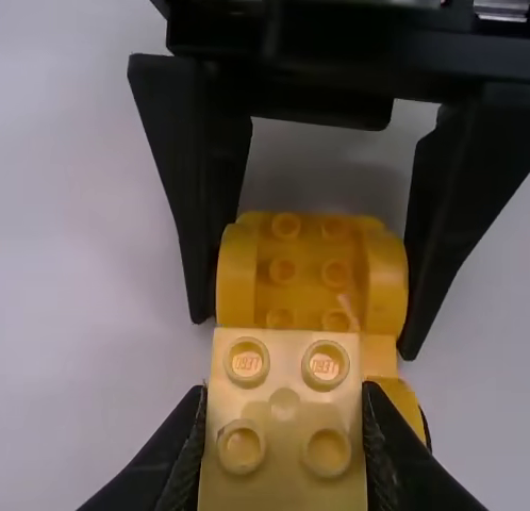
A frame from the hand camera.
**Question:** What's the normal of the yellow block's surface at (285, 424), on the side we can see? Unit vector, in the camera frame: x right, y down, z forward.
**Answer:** (-0.03, -0.38, -0.93)

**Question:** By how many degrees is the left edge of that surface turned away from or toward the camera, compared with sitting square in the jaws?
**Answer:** 1 degree away from the camera.

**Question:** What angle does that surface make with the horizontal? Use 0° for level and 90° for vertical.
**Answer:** 5 degrees.

